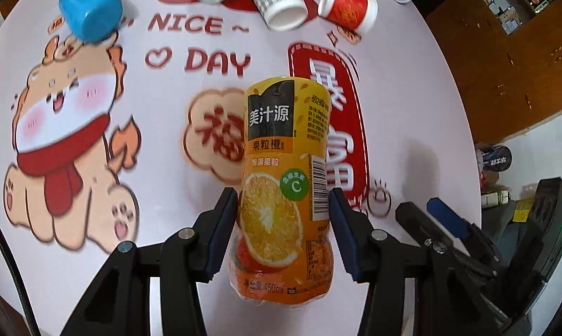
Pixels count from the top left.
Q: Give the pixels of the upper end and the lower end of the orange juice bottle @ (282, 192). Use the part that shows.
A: (285, 77) and (279, 305)
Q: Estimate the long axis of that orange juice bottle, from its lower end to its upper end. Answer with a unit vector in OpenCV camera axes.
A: x=0.03, y=-0.98, z=0.17
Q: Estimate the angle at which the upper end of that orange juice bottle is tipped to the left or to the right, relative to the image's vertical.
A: 1 degree to the right.
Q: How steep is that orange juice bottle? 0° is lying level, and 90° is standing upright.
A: 1 degree.
